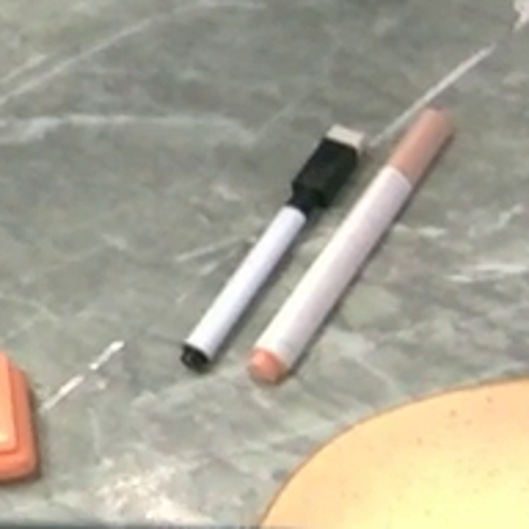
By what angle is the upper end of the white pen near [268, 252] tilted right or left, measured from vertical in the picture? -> 36° right
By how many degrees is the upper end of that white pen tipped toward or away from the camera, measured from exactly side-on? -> 27° away from the camera
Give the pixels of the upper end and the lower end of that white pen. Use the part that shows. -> [355, 132] and [186, 366]
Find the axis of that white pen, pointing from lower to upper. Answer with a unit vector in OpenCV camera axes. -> x=0.49, y=-0.76, z=0.43
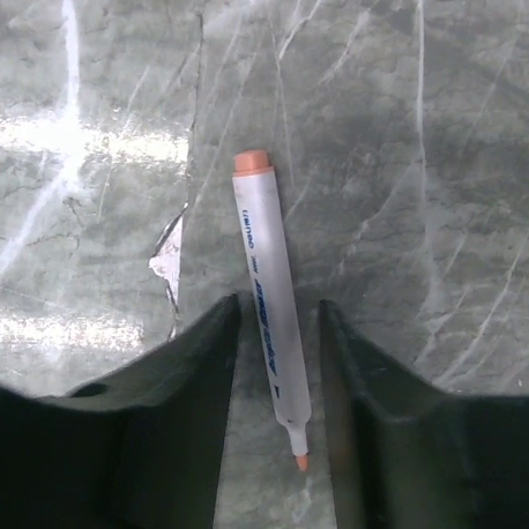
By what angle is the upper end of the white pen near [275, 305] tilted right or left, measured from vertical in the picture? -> 8° left
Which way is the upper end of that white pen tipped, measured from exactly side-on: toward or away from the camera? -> toward the camera
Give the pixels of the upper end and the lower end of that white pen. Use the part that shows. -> [252, 150] and [300, 471]
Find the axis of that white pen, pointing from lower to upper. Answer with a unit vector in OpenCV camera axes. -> x=-0.14, y=-0.94, z=-0.30
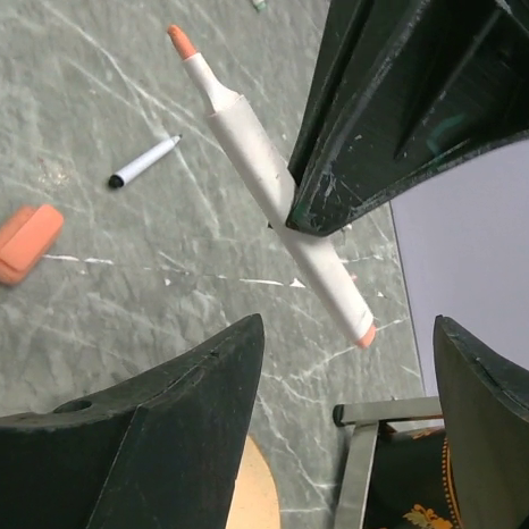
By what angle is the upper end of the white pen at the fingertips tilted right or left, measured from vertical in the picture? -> 32° left
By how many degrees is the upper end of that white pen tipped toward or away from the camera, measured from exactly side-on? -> 20° toward the camera
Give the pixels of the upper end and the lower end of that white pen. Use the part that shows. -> [171, 26] and [369, 345]
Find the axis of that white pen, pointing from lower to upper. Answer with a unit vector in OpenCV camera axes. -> x=-0.52, y=-0.76, z=-0.39
